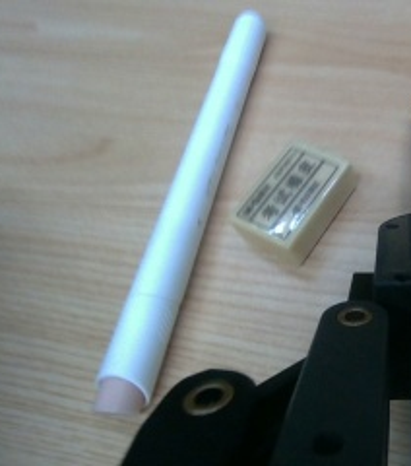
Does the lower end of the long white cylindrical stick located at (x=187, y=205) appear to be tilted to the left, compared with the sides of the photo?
yep
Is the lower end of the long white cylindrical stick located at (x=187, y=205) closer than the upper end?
yep
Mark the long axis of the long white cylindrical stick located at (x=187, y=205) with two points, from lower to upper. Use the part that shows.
(x=114, y=413) and (x=255, y=13)
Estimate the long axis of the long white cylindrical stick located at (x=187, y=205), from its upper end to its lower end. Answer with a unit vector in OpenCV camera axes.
(-0.25, 0.87, -0.42)
